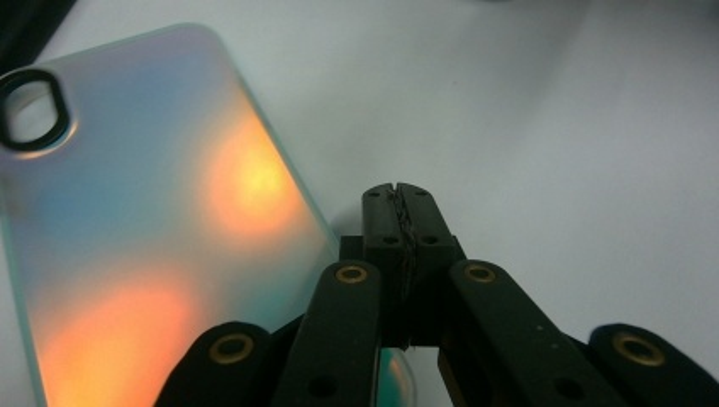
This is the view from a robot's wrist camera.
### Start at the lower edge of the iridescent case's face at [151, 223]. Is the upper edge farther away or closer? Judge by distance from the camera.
Farther away.

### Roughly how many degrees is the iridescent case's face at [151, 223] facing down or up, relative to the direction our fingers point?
Up by 43°.

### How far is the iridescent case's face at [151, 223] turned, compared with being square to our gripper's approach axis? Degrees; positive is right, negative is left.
7

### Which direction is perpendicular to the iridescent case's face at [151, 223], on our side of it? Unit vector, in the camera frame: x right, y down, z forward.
[0.09, -0.43, -0.90]

